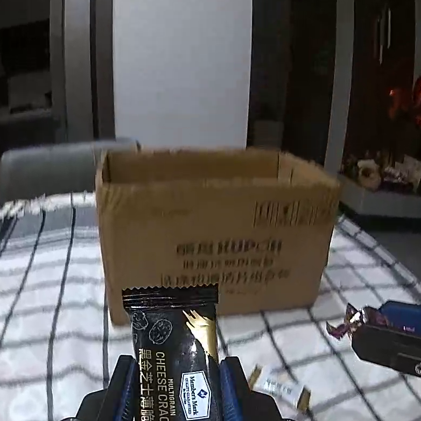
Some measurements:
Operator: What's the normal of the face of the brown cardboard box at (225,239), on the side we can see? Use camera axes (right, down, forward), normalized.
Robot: [0.23, 0.39, -0.89]
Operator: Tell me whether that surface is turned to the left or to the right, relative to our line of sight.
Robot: Right
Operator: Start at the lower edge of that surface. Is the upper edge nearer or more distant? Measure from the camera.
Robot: Nearer
